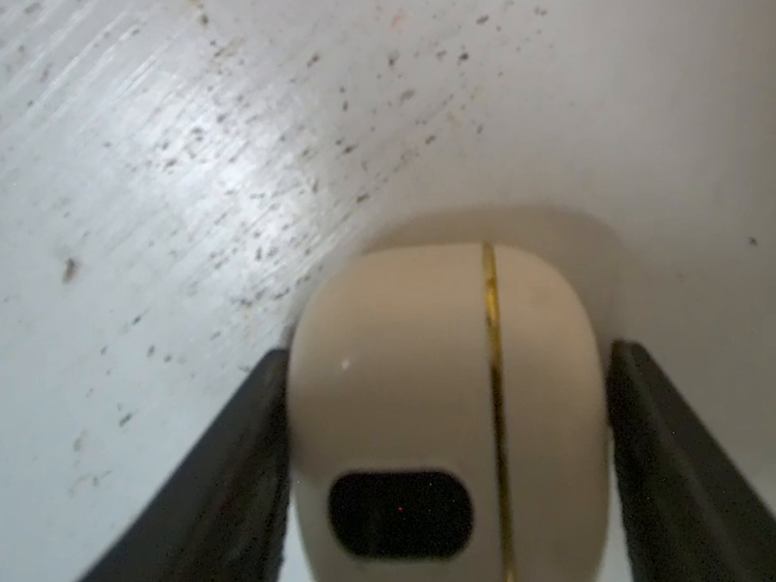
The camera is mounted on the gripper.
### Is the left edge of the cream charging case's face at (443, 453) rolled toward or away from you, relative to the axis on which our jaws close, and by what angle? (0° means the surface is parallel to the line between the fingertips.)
1 degree toward.

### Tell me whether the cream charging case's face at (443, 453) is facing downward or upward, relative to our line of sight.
Down.

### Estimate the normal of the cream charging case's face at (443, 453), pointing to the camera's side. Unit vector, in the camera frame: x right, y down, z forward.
(-0.08, 0.38, -0.92)

